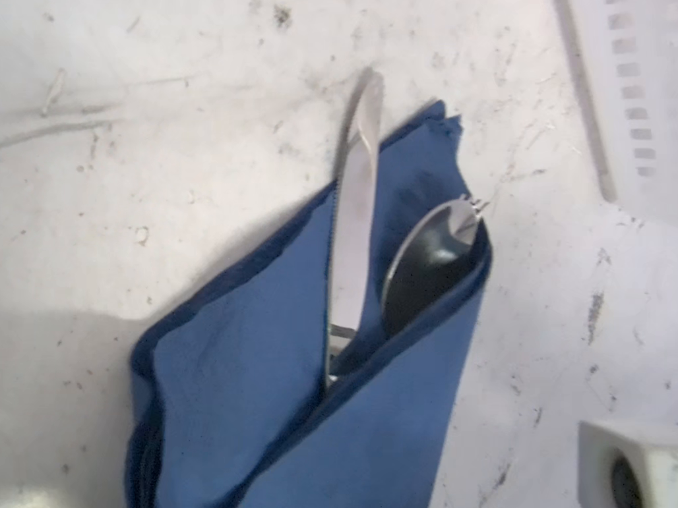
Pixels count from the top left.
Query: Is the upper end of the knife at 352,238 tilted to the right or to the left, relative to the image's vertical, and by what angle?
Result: right by 7°
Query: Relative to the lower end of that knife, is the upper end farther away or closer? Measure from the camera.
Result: farther away
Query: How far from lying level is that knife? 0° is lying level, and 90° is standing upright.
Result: 3°
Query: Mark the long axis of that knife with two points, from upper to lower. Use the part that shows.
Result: 373,70 and 332,389
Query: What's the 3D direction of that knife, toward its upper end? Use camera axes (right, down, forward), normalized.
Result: x=0.11, y=-0.99, z=0.11
